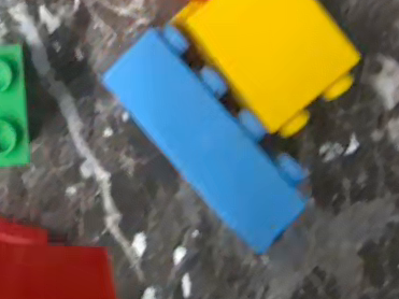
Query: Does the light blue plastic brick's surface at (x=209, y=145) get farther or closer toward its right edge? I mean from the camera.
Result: farther
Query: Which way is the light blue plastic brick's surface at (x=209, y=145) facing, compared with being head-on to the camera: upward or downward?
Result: down
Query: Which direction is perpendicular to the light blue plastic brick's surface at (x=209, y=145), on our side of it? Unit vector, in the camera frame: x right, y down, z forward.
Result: x=0.21, y=0.14, z=-0.97
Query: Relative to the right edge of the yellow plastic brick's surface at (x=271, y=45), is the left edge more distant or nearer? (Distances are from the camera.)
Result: nearer
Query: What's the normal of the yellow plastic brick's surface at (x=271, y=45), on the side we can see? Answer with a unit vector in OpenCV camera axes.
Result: x=0.21, y=0.14, z=-0.97
